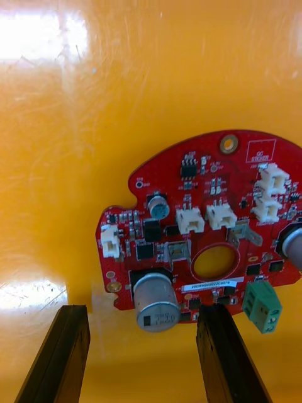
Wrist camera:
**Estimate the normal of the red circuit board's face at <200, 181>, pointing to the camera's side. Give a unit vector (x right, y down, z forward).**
x=0.16, y=0.48, z=-0.86

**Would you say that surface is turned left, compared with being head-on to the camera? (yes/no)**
No.

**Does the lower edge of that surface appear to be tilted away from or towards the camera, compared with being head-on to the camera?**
Away from the camera.

